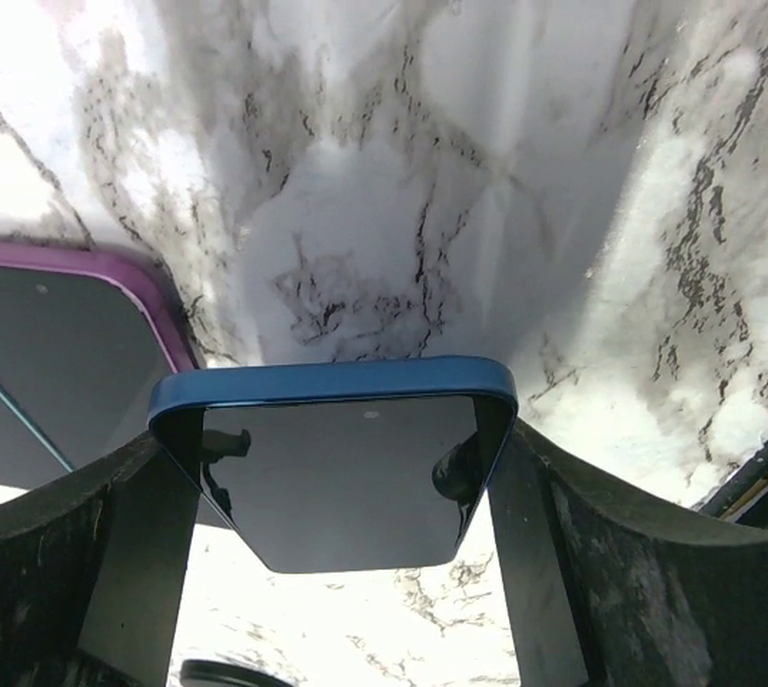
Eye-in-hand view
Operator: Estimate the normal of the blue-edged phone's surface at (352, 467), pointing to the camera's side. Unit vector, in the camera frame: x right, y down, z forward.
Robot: (0.06, 0.82, -0.56)
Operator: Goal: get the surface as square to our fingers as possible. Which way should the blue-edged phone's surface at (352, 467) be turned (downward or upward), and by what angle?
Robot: Turn it 6 deg upward
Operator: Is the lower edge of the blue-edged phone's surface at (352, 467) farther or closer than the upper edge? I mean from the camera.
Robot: Farther
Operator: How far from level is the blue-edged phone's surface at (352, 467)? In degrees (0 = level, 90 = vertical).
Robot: 15 deg
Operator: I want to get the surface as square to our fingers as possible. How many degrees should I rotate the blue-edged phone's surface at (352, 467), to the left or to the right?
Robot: Turn it 2 deg to the left
